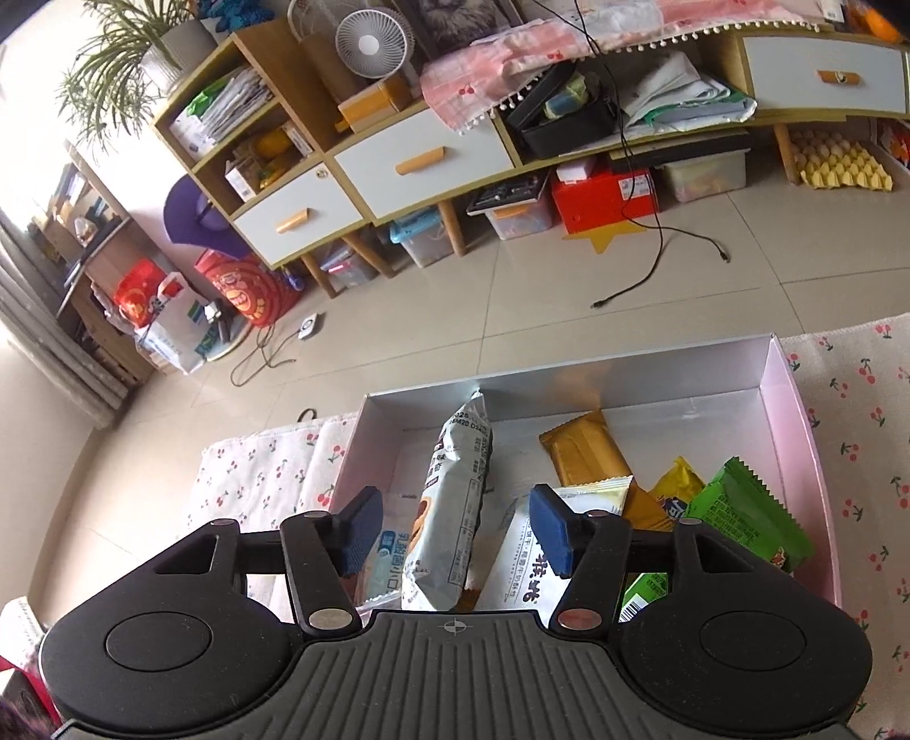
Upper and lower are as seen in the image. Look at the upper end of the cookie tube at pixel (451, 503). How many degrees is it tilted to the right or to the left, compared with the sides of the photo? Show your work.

Ends: upper (478, 391); lower (424, 613)
Result: 14° right

